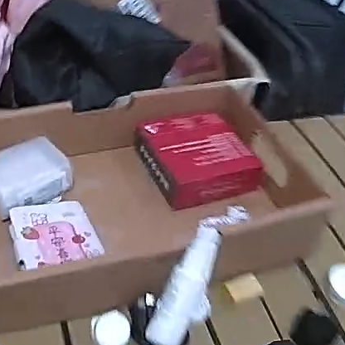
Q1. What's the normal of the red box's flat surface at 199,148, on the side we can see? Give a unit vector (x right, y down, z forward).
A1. [0.13, -0.75, -0.65]

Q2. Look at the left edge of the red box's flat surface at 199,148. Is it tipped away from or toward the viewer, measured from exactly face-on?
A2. Toward.

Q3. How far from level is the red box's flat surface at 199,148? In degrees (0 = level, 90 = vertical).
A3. 1 deg.

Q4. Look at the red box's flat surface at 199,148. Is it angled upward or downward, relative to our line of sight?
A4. Up.

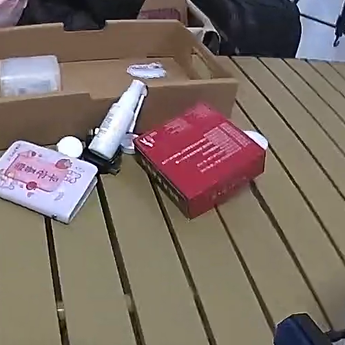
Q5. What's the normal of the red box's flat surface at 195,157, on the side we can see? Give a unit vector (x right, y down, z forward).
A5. [-0.05, -0.64, -0.77]

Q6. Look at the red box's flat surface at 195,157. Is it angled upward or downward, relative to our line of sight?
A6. Up.

